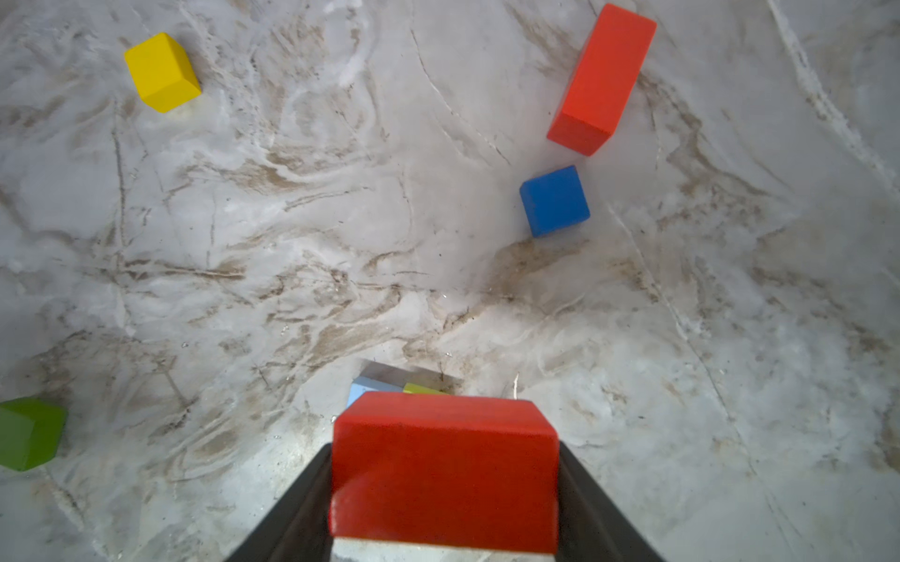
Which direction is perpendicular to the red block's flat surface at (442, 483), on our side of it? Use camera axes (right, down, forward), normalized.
[-0.03, -0.05, -1.00]
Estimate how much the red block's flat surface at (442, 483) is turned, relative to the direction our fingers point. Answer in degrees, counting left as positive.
4
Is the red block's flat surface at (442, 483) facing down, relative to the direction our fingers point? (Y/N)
N
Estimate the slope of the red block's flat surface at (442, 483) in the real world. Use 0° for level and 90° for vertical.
1 degree.
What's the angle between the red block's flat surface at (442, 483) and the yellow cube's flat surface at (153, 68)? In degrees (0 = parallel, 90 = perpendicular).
2 degrees.
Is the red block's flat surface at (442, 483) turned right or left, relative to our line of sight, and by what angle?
Left by 3 degrees.
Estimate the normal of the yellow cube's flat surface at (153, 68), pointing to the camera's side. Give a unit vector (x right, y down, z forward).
[-0.03, -0.02, -1.00]
